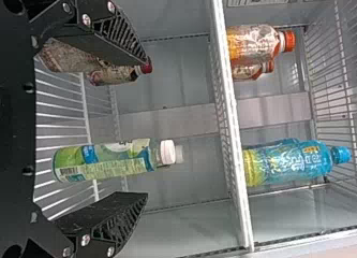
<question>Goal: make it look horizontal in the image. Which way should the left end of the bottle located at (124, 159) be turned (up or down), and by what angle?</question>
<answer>Turn it up by 7°</answer>
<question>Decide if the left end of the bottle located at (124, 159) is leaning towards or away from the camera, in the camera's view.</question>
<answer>Away</answer>
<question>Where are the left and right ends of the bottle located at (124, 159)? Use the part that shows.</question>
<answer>(52, 167) and (182, 152)</answer>
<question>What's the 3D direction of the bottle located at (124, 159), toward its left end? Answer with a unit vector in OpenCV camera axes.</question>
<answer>[-0.99, 0.11, 0.08]</answer>
